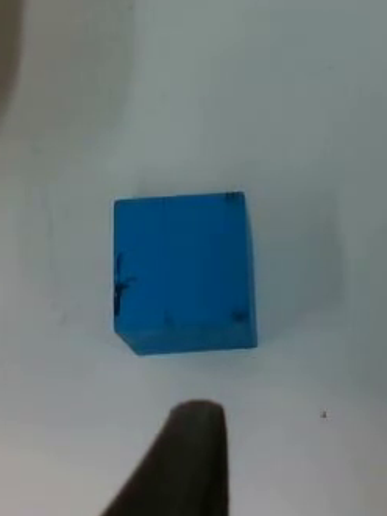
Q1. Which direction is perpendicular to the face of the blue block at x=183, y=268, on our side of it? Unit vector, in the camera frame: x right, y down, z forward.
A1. x=-0.12, y=-0.30, z=-0.95

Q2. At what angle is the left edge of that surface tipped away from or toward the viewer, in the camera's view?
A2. 8° away

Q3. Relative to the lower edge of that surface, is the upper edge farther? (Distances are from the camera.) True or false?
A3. true

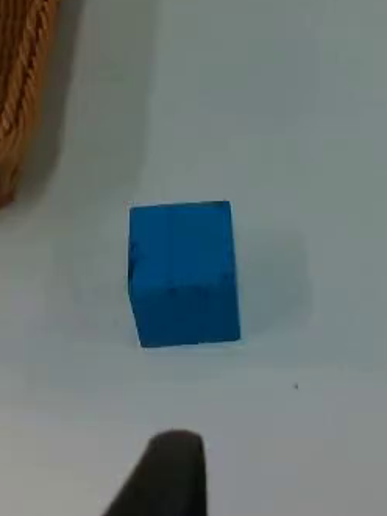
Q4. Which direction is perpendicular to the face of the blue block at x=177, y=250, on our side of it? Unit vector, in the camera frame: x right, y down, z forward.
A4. x=-0.10, y=-0.62, z=-0.78

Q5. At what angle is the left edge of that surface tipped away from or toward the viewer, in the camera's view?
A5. 8° away

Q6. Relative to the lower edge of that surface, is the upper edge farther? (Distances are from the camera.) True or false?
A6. true

